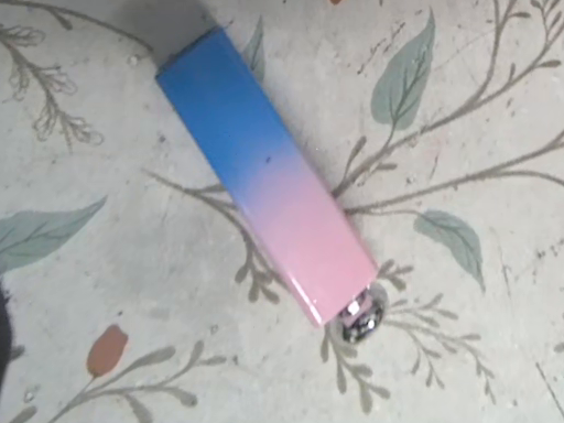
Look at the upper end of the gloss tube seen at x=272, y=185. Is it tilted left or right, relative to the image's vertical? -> left
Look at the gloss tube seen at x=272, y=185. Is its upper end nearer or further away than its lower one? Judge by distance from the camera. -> nearer
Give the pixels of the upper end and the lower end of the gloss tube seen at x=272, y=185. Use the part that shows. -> x=184, y=48 and x=368, y=334
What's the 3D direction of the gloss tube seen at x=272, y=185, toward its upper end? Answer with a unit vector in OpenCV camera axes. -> (-0.58, -0.77, -0.27)
